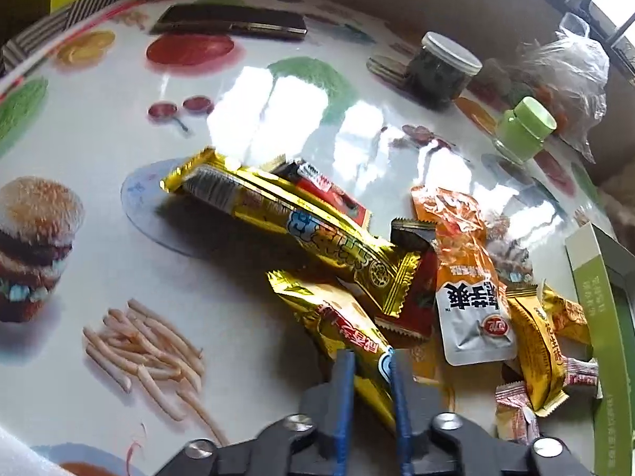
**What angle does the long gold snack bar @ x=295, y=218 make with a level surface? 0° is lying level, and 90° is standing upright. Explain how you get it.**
Ends: left x=175, y=155; right x=416, y=284
Axis, right to left (right, down, forward): x=-0.88, y=-0.48, z=0.08
Up: x=0.27, y=-0.53, z=-0.81
Result: 3 degrees

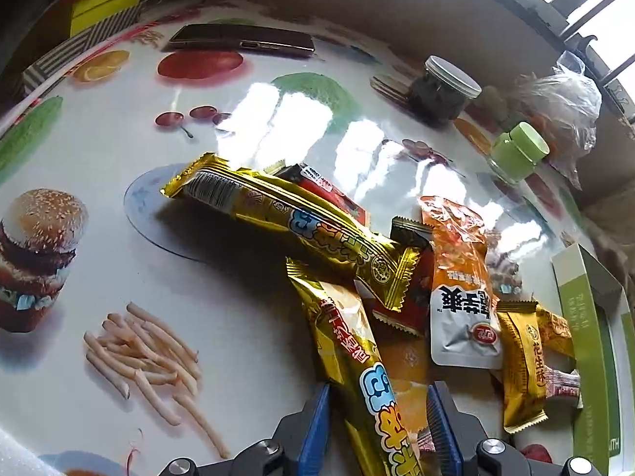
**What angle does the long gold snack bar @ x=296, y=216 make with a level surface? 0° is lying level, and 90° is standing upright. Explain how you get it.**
Ends: right x=417, y=279; left x=174, y=161
Axis, left to right (right, down, forward): x=0.89, y=0.45, z=-0.04
Up: x=0.29, y=-0.54, z=-0.79
Result: 2 degrees

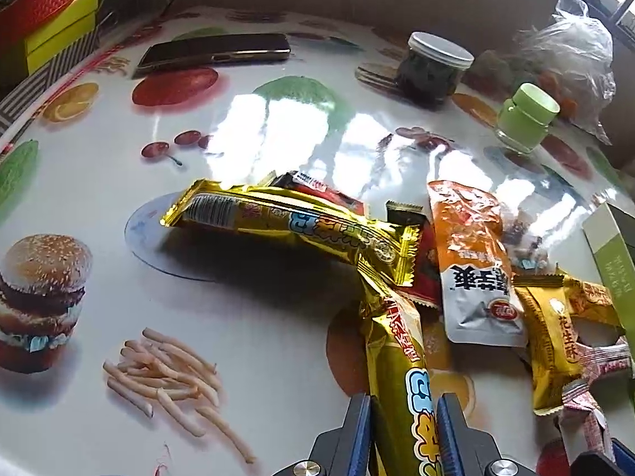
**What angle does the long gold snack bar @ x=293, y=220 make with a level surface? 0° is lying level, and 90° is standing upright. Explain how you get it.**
Ends: right x=420, y=254; left x=167, y=192
Axis, left to right (right, down, forward): x=0.96, y=0.26, z=-0.14
Up: x=0.14, y=-0.62, z=-0.77
Result: 5 degrees

